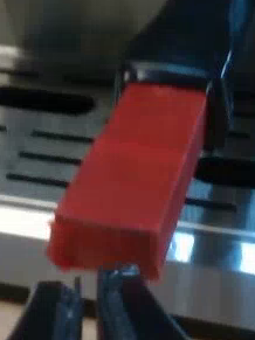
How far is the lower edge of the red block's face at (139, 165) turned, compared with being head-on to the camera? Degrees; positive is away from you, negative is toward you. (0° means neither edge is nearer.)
-49
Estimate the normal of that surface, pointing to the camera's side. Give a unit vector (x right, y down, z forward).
x=-0.02, y=-0.75, z=-0.66
